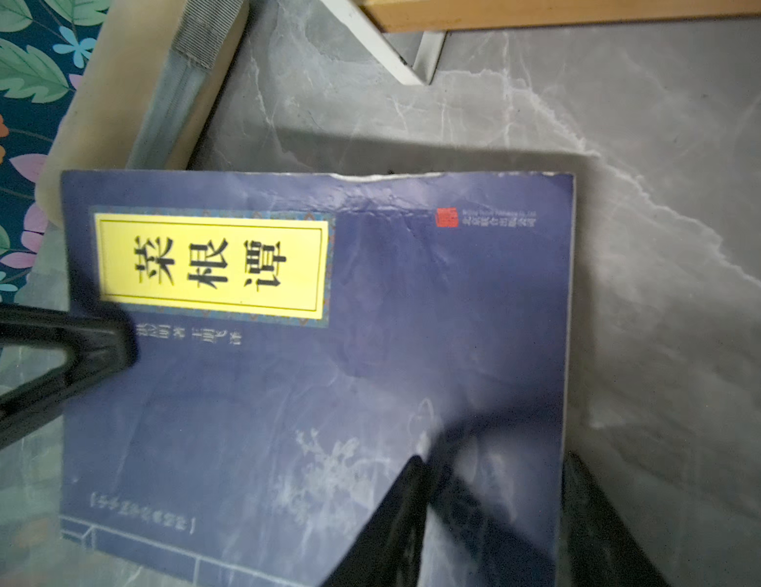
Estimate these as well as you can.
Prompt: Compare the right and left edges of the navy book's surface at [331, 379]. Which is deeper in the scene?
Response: the left edge

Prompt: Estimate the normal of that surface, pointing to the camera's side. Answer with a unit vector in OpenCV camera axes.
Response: (-0.49, -0.08, -0.87)

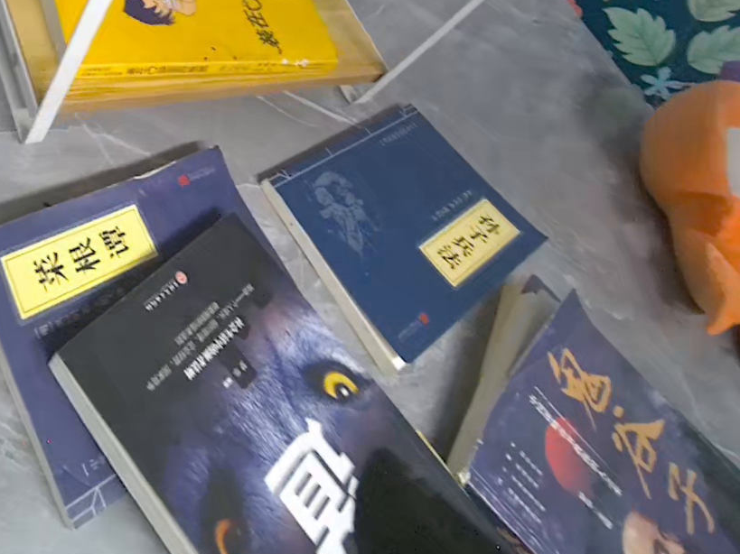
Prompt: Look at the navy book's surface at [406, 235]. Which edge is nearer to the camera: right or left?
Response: the left edge

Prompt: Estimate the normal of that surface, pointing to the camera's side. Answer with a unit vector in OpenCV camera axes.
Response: (0.59, -0.43, -0.68)

